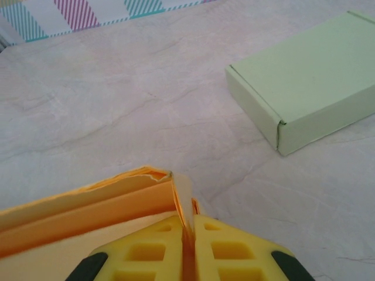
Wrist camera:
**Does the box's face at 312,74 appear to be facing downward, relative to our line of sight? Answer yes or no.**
no

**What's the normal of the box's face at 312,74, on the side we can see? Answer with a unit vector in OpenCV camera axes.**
x=-0.27, y=-0.59, z=-0.76

